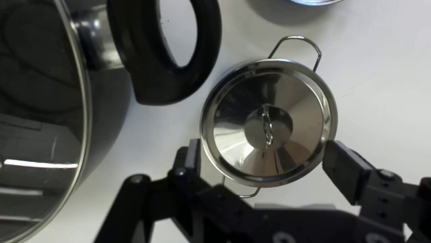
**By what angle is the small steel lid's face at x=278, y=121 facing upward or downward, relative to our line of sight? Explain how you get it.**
Normal (right, down, forward): [-0.29, 0.33, -0.90]
Result: 19° down

